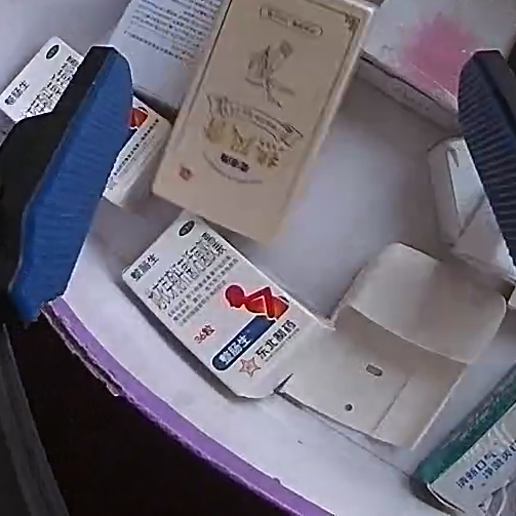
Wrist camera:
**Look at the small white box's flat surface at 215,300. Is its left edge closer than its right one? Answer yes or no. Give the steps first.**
Normal (right, down, forward): x=-0.22, y=-0.08, z=-0.97
Result: No.

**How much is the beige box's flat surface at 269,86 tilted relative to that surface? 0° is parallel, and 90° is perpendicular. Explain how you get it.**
Normal (right, down, forward): x=-0.09, y=0.01, z=-1.00
Other normal: x=-0.22, y=-0.08, z=-0.97
Result: 9°.

